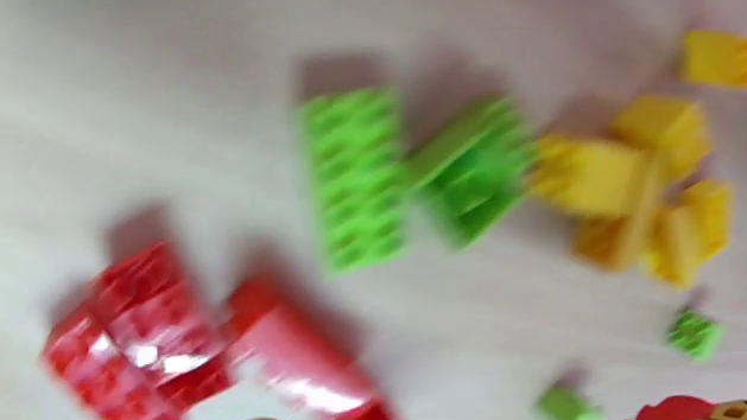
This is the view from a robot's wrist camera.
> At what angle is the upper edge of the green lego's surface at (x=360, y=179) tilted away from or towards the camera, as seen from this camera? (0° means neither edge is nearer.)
towards by 13 deg
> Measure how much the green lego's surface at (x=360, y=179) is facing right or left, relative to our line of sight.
right by 17 deg
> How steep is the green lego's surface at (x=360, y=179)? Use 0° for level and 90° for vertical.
2 deg
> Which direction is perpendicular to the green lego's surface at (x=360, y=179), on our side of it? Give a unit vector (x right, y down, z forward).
(0.32, 0.26, -0.91)
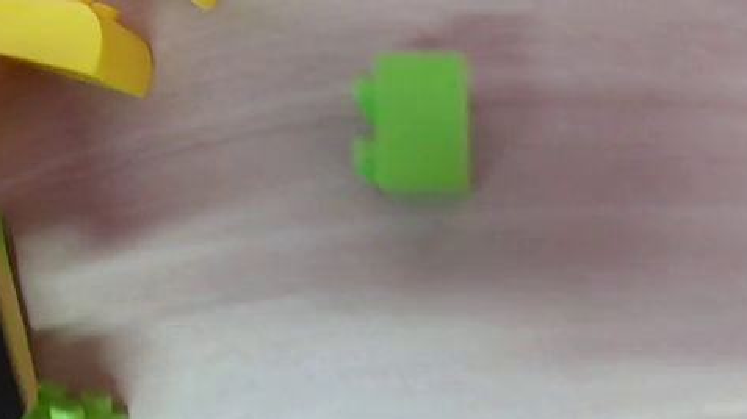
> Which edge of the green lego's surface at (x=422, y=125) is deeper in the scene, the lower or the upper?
upper
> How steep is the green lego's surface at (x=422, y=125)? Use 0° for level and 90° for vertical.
1 deg
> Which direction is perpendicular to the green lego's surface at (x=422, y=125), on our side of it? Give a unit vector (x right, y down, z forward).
(-0.15, -0.11, -0.98)
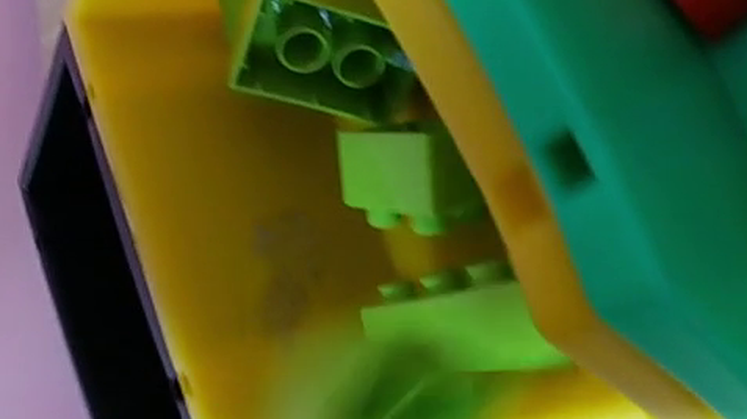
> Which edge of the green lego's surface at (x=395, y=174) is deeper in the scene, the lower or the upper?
lower
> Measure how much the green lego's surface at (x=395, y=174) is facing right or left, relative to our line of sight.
left by 44 deg
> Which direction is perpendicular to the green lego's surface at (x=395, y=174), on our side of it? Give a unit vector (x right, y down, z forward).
(-0.71, 0.16, -0.68)
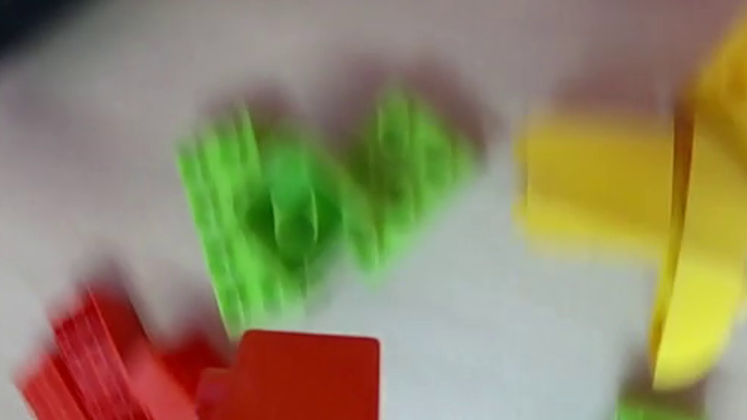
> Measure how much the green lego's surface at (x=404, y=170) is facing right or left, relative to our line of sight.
left by 14 deg
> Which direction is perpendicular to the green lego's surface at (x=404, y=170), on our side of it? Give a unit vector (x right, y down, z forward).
(-0.30, 0.03, -0.95)
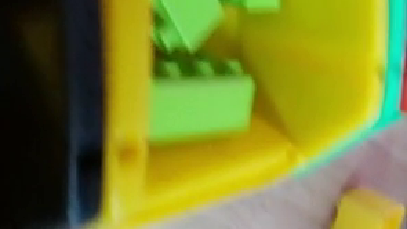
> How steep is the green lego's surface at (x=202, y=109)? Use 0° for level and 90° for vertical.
1 deg
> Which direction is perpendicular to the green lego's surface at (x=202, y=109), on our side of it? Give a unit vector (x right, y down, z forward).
(0.64, 0.31, -0.71)
